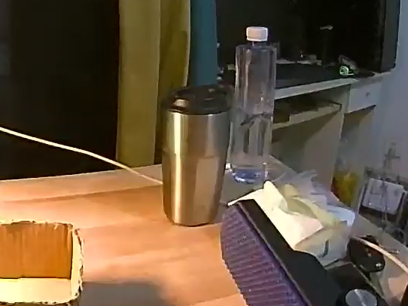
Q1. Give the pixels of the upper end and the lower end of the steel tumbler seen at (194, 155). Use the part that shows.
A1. (197, 83) and (189, 226)

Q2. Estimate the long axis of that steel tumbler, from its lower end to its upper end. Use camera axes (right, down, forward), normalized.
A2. (0.05, -0.93, -0.37)

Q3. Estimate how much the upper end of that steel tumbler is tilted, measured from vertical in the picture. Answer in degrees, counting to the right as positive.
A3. 3

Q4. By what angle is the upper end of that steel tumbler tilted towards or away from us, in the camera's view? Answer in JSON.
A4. {"direction": "towards", "degrees": 23}

